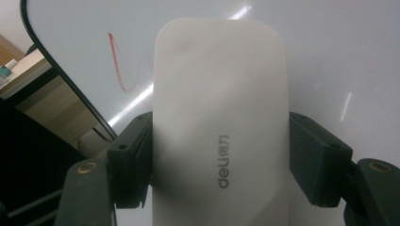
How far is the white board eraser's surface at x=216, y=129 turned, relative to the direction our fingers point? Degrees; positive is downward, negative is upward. -23
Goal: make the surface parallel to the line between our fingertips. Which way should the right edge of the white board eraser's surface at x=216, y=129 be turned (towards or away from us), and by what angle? turn it 3° towards us
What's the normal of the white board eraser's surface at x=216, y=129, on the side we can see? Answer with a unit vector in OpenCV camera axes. [0.06, -0.09, -0.99]
